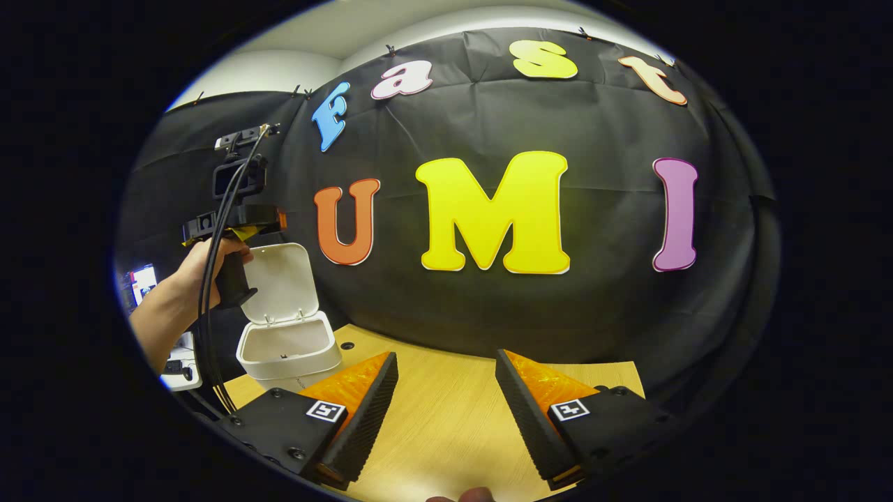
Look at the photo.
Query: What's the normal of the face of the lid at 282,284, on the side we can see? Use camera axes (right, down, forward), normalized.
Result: (0.61, 0.22, -0.76)
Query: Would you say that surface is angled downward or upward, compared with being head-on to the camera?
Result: down
